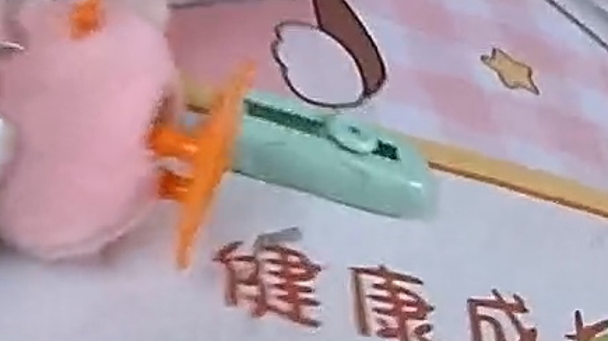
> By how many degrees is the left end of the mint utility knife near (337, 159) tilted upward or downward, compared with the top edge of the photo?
Up by 19 degrees
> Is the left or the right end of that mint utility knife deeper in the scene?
Right
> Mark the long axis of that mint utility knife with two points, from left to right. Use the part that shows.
(237, 126) and (437, 194)
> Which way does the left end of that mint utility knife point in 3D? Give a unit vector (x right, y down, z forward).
[-0.91, -0.29, -0.28]
